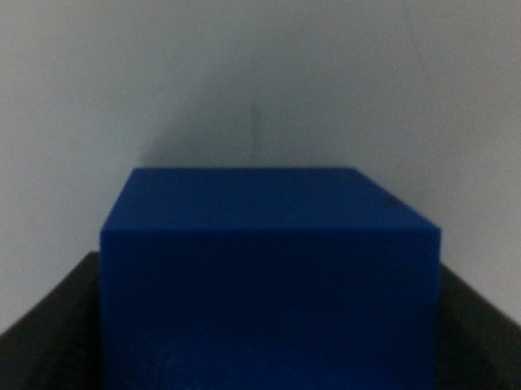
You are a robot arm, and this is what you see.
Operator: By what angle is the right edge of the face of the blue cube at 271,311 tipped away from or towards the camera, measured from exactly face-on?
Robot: 6° away
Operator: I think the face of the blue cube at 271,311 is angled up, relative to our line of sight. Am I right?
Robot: No
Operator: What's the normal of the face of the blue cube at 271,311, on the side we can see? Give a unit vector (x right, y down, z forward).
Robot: (0.08, 0.20, -0.98)
